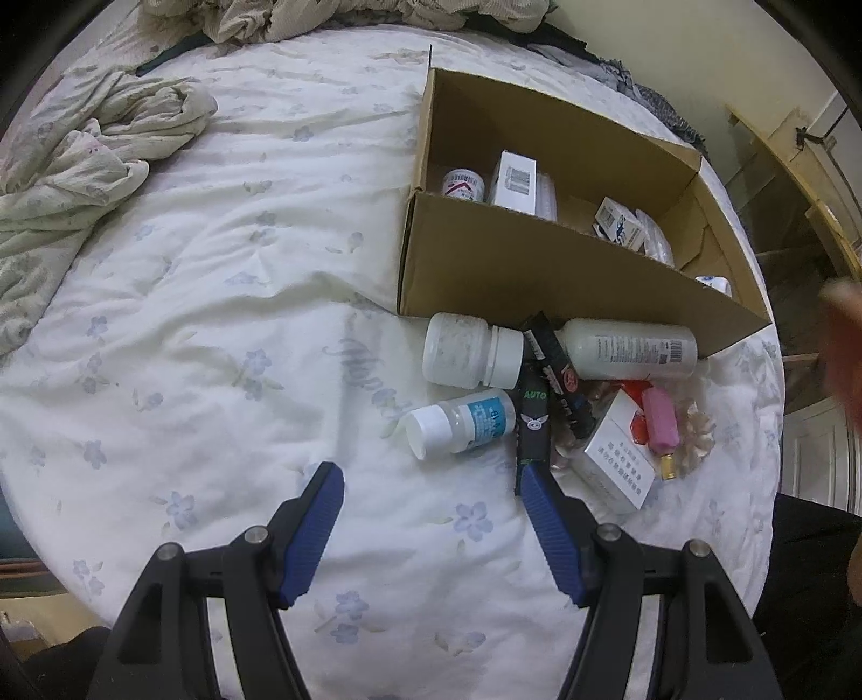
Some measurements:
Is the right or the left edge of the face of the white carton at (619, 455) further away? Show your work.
Normal (right, down, forward): [0.21, -0.47, -0.86]
Result: The right edge.

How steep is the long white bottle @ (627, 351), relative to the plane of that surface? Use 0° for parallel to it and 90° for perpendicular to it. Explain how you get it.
Ends: left (555, 346); right (697, 357)
Axis, right to left (right, down, forward): [-0.99, -0.03, 0.15]
Other normal: [0.21, -0.47, -0.86]
Result: 19 degrees.

